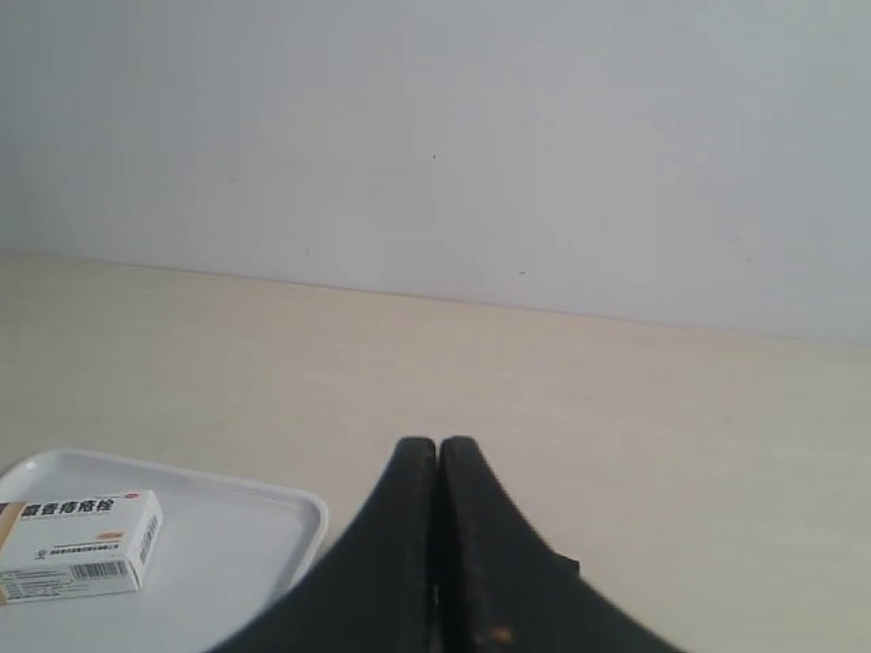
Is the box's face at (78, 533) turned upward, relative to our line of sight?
Yes.

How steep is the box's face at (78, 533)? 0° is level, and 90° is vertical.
1 degree.

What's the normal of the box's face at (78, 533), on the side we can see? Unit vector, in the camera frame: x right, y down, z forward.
(0.00, -0.84, -0.55)

